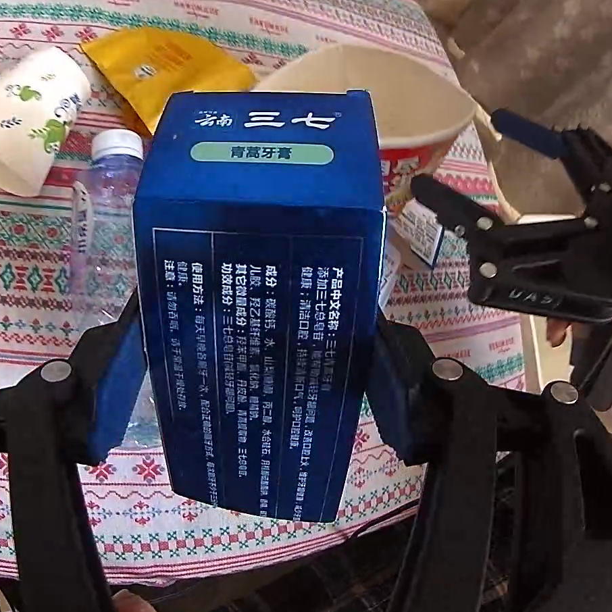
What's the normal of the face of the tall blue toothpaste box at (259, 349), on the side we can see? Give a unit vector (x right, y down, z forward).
(-0.03, 0.45, -0.89)
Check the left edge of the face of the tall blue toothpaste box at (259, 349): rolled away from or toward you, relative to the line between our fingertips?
away from me
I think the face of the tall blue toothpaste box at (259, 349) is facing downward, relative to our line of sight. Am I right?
yes
